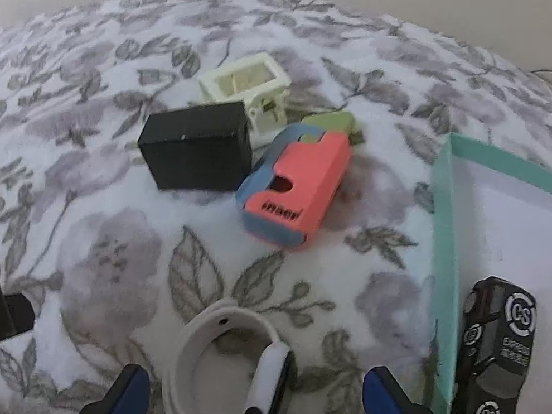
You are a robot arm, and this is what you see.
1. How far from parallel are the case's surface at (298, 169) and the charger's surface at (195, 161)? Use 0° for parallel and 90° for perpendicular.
90°.
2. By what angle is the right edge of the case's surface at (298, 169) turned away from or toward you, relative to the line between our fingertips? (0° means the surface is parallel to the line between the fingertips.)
Toward by 5°.
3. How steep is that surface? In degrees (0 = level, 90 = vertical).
4°.
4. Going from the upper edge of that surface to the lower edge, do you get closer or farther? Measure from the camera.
Closer.
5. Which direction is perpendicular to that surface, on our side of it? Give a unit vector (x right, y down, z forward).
x=-0.03, y=-0.64, z=-0.77
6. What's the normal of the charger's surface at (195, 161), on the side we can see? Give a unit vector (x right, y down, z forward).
x=-0.09, y=0.77, z=-0.64
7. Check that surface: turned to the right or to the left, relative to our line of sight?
Left.
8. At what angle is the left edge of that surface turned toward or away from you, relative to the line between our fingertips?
Away by 7°.
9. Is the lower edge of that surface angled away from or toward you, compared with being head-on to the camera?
Away.
